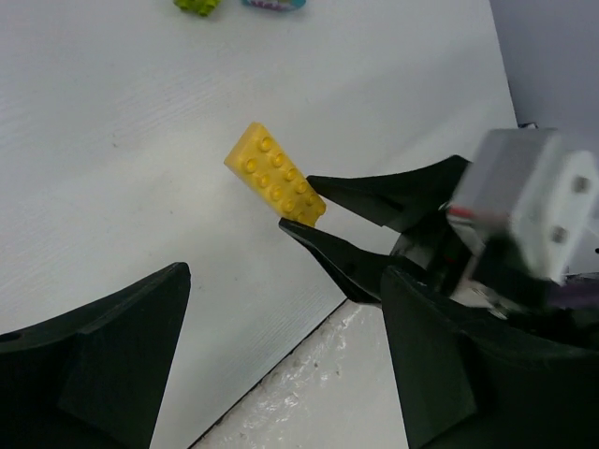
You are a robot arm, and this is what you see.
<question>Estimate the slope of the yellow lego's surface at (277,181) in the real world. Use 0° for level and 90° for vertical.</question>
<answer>18 deg</answer>
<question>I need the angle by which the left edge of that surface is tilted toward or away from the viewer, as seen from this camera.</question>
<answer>Toward by 42 deg</answer>
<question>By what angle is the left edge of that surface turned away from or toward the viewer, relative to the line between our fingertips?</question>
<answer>Toward by 44 deg</answer>
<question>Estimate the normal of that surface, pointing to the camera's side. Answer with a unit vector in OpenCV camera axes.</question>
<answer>(0.69, 0.30, -0.65)</answer>
